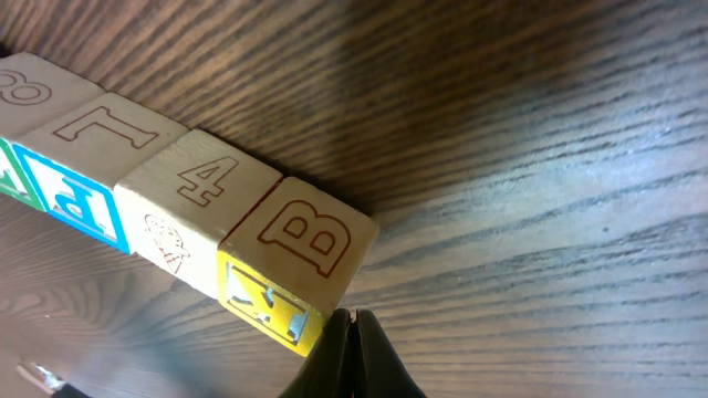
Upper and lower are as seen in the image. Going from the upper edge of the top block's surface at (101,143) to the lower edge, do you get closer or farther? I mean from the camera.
Closer.

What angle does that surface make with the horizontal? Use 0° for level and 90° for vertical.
84°.

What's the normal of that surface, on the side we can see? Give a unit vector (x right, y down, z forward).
[0.21, -0.60, -0.77]

